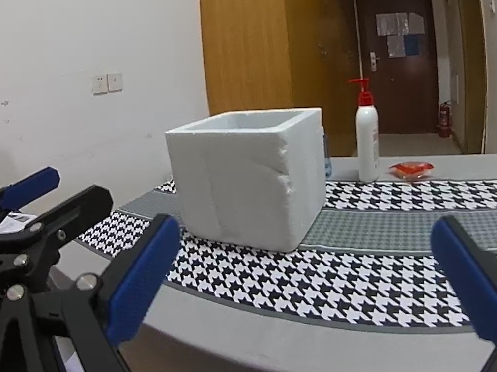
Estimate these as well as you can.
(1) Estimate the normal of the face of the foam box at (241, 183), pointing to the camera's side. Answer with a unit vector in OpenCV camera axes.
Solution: [-0.42, 0.38, -0.82]
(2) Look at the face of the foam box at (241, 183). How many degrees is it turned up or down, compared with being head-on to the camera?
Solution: 24 deg down.
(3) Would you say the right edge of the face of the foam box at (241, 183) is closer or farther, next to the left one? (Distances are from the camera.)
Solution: Closer.
